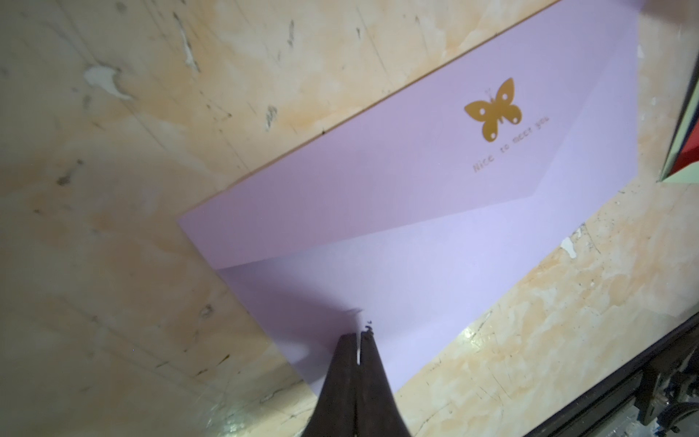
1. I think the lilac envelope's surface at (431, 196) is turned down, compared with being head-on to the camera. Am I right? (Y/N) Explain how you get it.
Normal (right, down, forward): (0.36, 0.26, -0.90)
Result: Y
